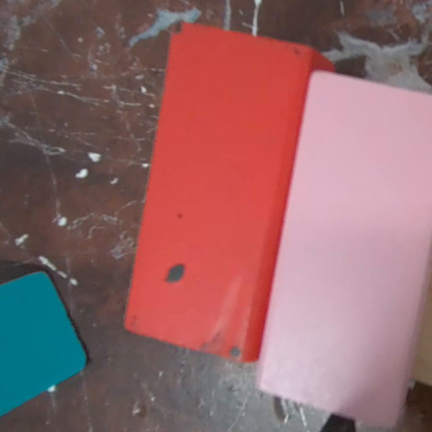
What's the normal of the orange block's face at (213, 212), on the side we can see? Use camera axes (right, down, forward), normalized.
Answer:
x=-0.55, y=0.09, z=-0.83
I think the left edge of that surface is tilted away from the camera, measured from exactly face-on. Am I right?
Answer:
yes
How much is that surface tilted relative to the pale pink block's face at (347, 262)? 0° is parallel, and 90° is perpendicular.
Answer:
1 degree
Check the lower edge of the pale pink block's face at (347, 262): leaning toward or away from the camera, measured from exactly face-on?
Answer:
away
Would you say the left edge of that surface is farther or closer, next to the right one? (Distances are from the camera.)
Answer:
farther
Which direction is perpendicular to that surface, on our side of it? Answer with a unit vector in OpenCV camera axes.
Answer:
x=-0.54, y=0.09, z=-0.84
